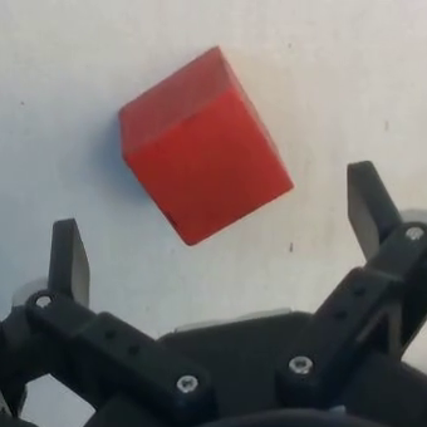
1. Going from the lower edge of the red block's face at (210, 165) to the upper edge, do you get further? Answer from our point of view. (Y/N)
N
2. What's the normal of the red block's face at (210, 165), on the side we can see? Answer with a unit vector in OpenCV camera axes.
x=0.09, y=0.52, z=-0.85
